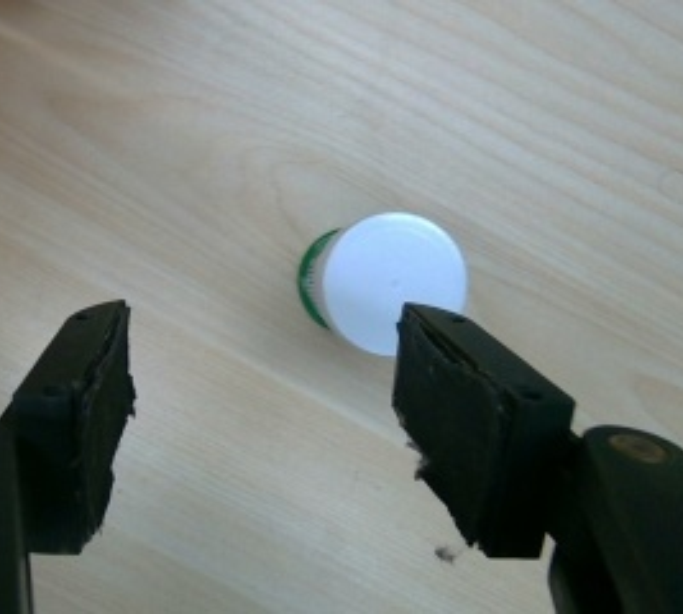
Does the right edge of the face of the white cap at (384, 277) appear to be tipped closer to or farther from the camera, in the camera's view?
Farther.
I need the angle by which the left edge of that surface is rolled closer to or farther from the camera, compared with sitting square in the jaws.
Farther by 1 degree.
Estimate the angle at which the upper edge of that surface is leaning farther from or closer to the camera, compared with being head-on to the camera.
Closer by 2 degrees.
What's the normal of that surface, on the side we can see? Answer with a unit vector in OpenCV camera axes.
(0.22, 0.08, -0.97)
